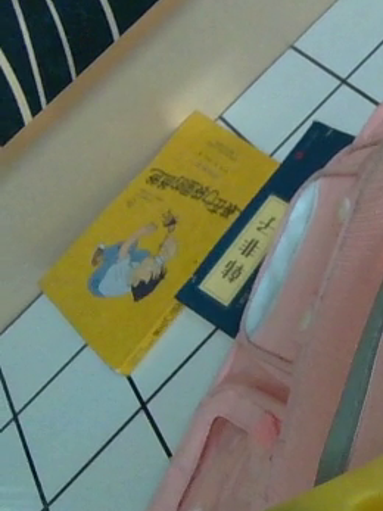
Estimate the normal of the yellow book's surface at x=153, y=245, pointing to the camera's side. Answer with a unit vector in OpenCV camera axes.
(-0.63, -0.40, -0.67)
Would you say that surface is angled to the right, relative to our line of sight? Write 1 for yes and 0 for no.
0
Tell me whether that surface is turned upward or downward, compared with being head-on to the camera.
Up.
